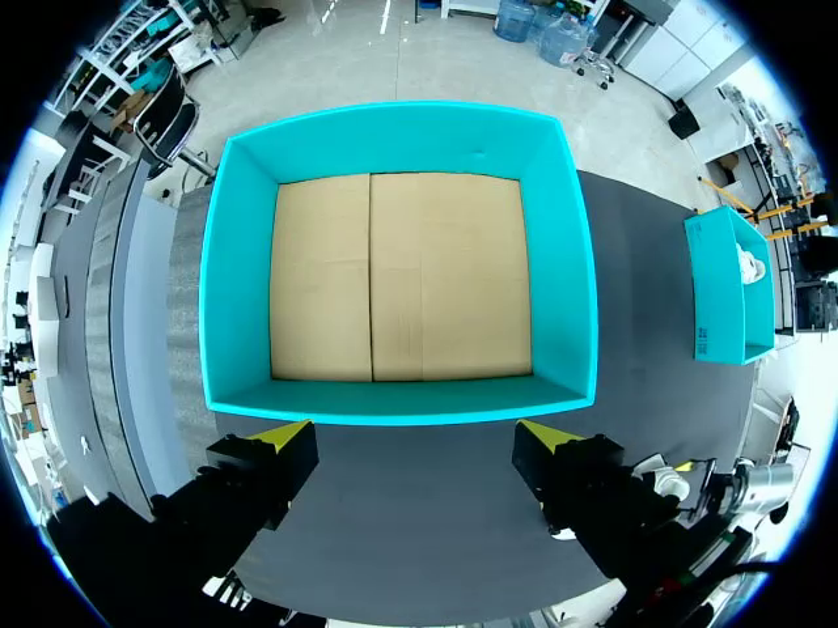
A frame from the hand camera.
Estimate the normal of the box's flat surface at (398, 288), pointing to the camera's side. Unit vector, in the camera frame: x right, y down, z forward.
(0.03, -0.03, -1.00)
